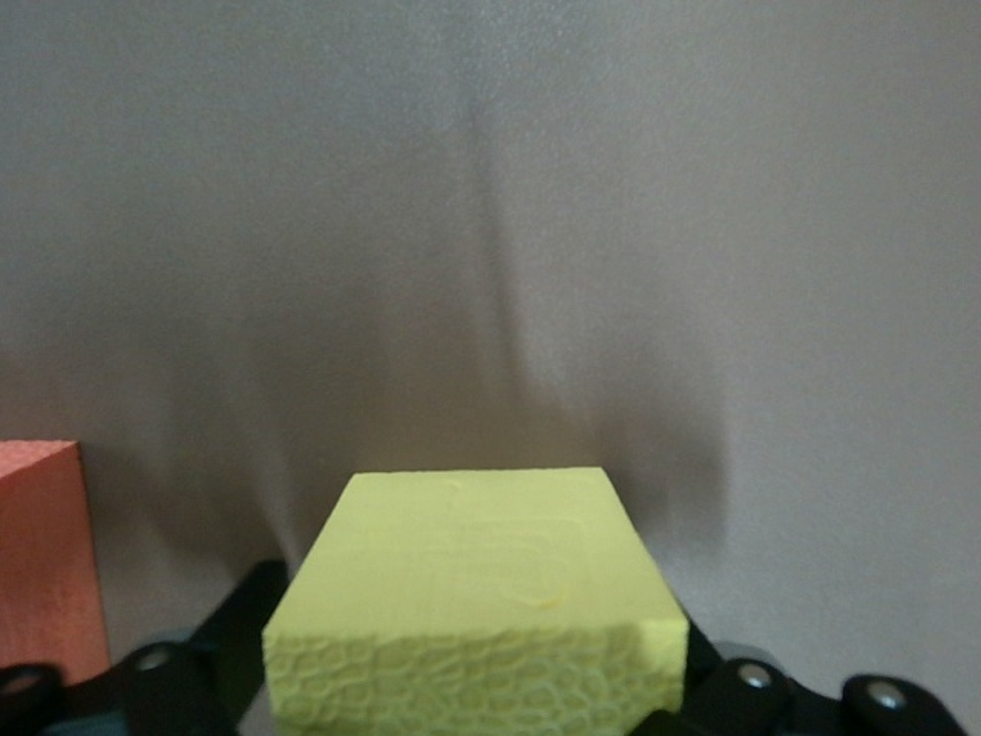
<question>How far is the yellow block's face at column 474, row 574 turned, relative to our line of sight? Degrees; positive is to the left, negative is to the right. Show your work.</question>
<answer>Normal (right, down, forward): (-0.01, -0.97, -0.24)
Result: 3</answer>
